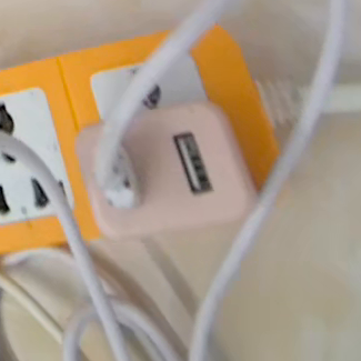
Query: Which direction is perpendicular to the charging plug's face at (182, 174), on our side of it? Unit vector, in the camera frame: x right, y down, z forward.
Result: [-0.01, 0.07, -1.00]
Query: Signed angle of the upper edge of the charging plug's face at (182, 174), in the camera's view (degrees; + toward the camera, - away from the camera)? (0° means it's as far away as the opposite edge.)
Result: 4
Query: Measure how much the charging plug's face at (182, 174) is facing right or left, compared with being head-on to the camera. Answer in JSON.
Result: {"direction": "none", "degrees": 0}
